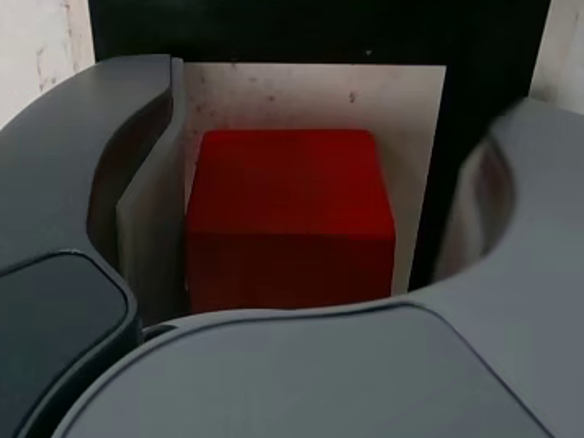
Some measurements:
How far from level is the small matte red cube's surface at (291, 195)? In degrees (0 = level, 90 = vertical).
90°.
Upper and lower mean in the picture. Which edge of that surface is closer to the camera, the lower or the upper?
Lower.
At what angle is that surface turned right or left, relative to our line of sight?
5° right.
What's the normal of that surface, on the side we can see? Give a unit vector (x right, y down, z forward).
(0.05, -0.80, -0.59)
